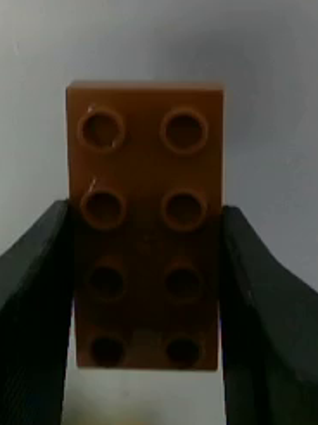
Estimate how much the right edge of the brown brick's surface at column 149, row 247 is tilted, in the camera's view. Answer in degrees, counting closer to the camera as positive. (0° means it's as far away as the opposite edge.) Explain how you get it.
Normal (right, down, forward): [-0.08, 0.31, -0.95]
Result: 6

